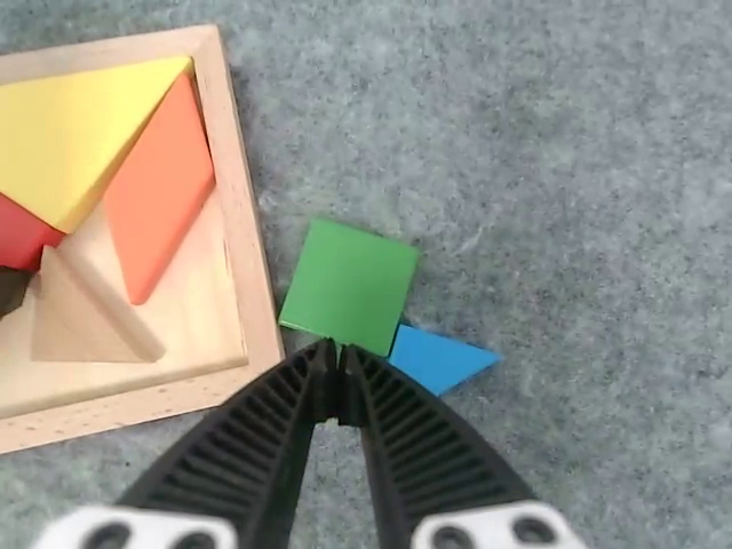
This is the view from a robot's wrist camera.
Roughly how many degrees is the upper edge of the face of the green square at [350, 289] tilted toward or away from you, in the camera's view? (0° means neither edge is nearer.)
away from me by 7°
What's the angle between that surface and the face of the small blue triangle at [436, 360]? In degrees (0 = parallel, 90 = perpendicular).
3°
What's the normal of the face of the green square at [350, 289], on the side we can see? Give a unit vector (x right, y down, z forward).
(0.03, -0.15, -0.99)
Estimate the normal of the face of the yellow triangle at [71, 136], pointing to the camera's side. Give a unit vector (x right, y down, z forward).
(0.06, -0.16, -0.99)
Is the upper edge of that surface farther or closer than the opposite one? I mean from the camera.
farther
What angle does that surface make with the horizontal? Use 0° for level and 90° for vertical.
1°
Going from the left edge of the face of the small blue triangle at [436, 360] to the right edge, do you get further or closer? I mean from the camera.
further
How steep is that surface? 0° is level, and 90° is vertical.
2°
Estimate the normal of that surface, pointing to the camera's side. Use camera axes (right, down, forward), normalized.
(0.08, -0.12, -0.99)
